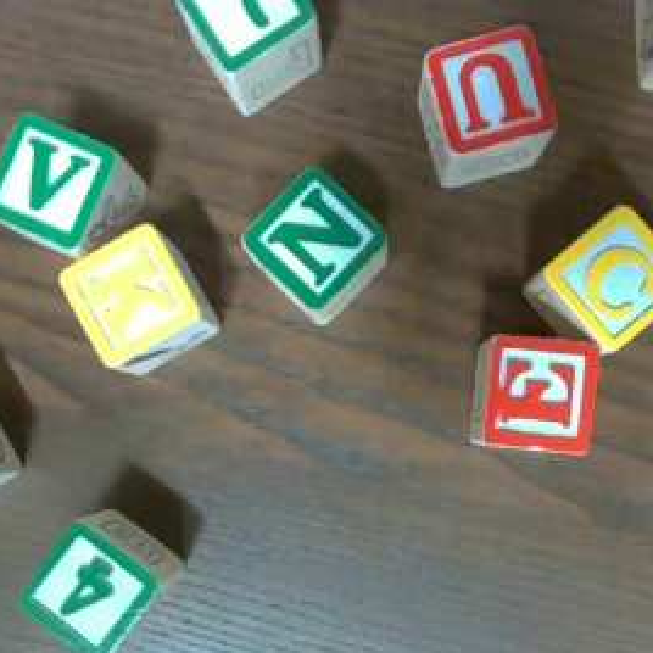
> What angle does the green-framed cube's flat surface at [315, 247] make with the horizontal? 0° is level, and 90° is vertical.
0°
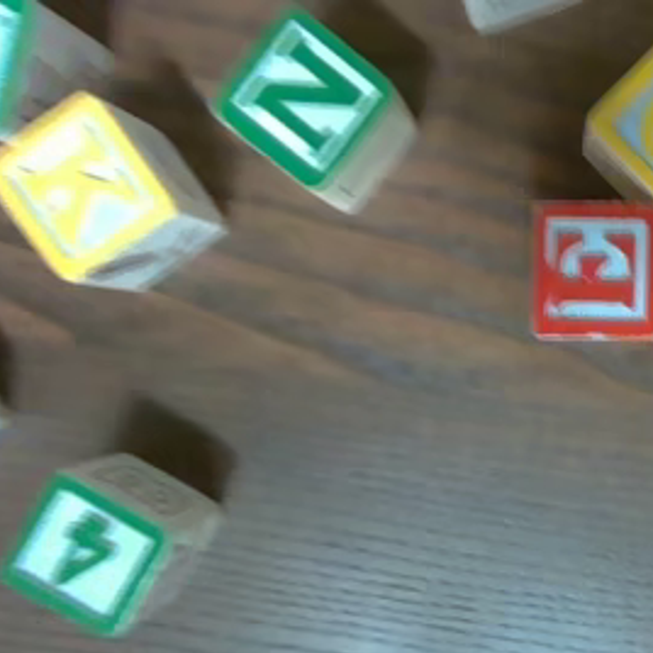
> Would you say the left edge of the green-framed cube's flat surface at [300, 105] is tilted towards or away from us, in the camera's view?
away from us
